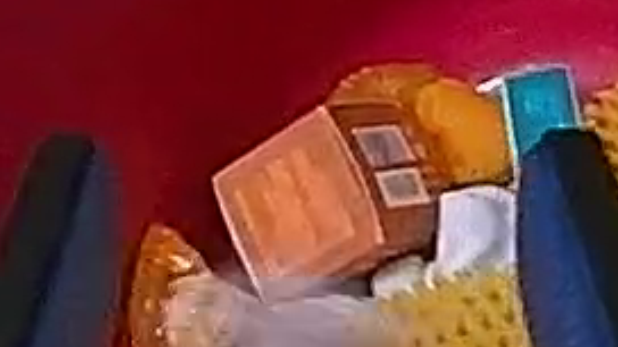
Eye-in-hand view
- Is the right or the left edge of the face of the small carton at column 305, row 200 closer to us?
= the right edge
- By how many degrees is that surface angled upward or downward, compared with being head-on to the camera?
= 0°
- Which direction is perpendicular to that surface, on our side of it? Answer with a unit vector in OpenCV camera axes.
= [-0.47, -0.02, -0.88]
